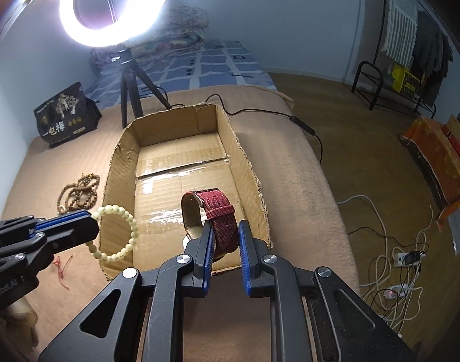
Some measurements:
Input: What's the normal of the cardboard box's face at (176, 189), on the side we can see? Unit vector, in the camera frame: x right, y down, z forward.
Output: x=-0.01, y=-0.59, z=-0.81
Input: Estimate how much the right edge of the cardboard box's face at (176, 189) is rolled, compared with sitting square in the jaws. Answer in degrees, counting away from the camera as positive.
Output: -2
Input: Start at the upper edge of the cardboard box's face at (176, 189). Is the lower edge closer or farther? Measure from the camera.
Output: Closer
